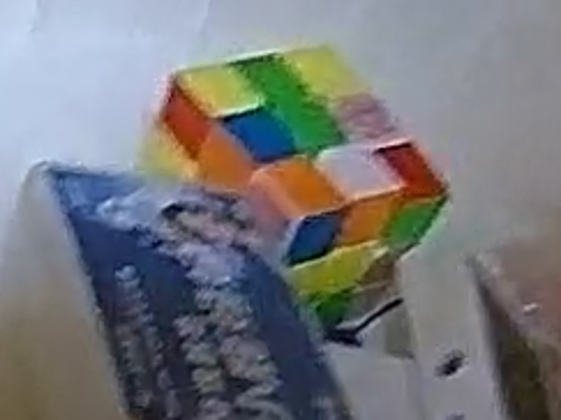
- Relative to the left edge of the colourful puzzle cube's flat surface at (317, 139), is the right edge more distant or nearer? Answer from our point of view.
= more distant
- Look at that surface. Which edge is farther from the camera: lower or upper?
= upper
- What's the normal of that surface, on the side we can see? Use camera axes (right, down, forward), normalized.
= (0.33, -0.70, -0.63)
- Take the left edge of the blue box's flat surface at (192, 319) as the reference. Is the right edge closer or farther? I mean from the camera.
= farther
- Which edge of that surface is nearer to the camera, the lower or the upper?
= lower
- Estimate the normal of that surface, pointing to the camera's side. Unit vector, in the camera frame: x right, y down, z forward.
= (0.41, -0.77, -0.50)
